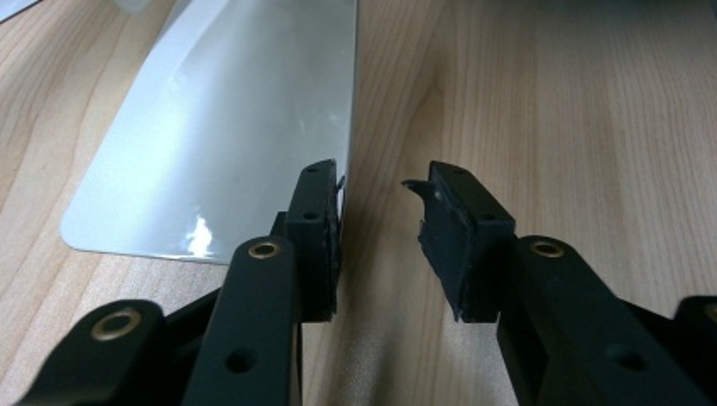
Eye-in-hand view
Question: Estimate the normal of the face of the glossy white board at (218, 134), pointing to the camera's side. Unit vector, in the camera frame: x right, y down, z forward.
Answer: (0.03, -0.47, -0.88)

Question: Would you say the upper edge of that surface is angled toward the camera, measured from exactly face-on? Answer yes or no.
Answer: no

